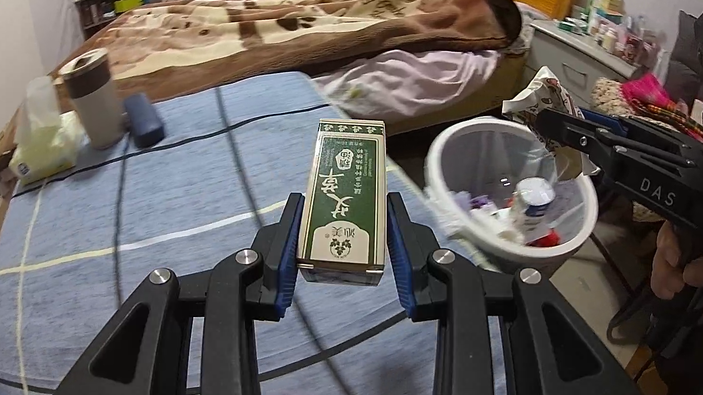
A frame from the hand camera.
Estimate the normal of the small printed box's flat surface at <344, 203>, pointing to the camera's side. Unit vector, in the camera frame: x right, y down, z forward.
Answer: [-0.02, -0.52, -0.85]
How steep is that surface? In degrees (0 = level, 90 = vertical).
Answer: 10 degrees
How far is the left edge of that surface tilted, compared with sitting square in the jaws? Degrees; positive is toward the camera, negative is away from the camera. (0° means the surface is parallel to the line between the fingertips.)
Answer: -3
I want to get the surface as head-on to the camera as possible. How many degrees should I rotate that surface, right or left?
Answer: turn it 3 degrees right
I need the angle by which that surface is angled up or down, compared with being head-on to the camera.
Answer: 30 degrees up
